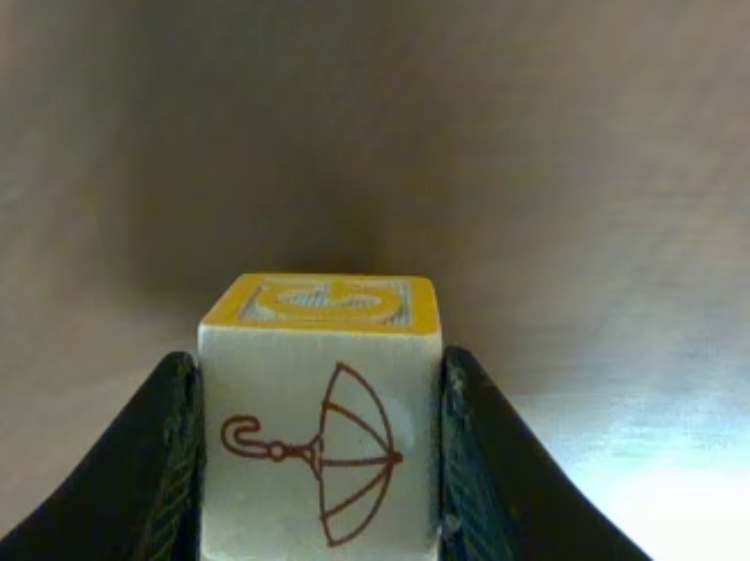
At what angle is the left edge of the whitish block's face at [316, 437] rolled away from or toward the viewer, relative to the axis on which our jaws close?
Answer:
4 degrees away.
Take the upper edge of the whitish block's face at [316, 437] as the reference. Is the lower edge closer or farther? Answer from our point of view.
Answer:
Farther.
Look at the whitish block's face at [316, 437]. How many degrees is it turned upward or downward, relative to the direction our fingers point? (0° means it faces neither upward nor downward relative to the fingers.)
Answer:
27 degrees up.
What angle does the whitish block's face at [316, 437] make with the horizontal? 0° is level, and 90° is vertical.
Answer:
9 degrees.
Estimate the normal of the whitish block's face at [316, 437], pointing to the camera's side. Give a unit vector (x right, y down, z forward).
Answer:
[0.02, 0.14, -0.99]
